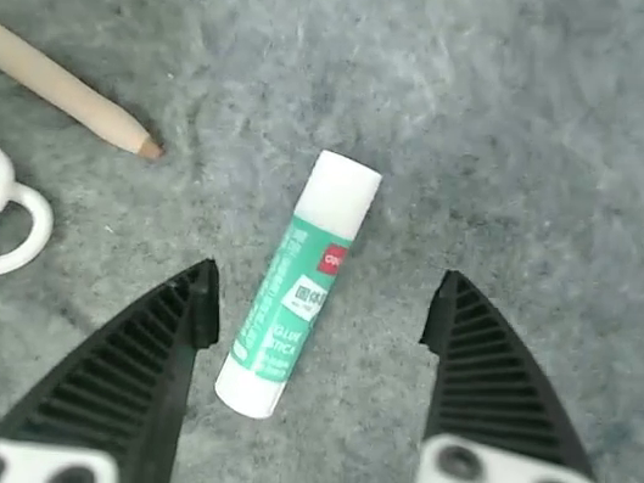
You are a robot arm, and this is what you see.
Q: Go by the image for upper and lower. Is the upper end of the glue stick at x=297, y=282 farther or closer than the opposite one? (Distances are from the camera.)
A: closer
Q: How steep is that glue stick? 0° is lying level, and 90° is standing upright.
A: 2 degrees
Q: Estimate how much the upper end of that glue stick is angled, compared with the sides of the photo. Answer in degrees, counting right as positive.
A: 24
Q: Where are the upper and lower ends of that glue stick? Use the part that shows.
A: x=351, y=160 and x=240, y=412
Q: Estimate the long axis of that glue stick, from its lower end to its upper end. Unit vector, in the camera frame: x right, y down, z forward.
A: (0.41, -0.91, -0.07)
